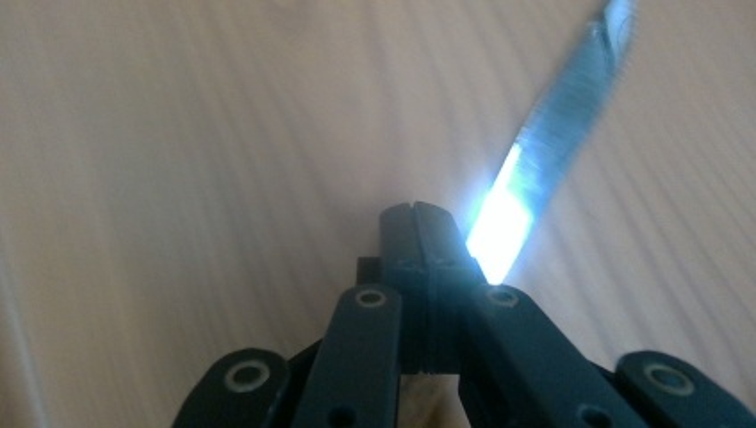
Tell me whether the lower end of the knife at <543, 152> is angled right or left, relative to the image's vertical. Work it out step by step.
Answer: Ends: lower <472, 272>; upper <633, 0>
Result: left
